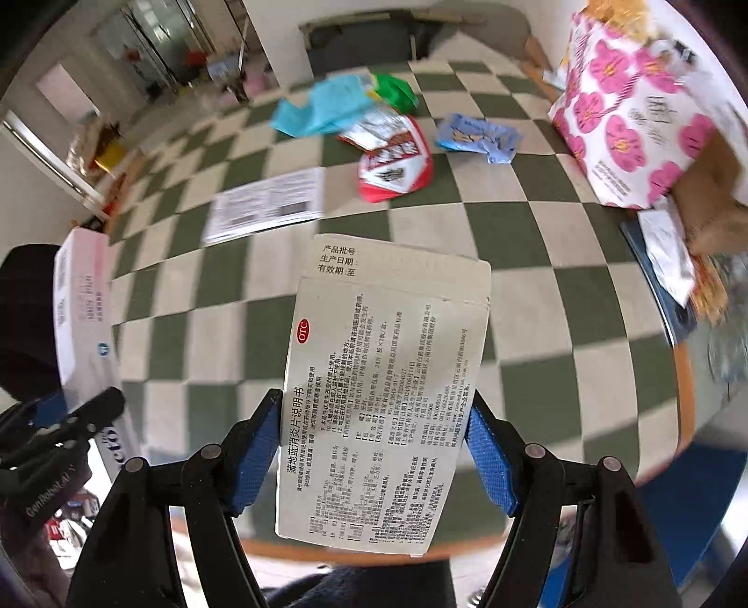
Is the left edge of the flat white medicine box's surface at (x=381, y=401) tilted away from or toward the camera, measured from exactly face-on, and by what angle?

3° toward

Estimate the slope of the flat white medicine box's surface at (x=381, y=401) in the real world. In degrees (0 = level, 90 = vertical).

17°

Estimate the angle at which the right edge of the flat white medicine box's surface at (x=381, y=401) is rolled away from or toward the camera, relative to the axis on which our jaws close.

1° away

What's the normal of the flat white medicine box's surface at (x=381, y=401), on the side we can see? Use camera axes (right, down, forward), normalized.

(0.02, -0.10, -0.99)

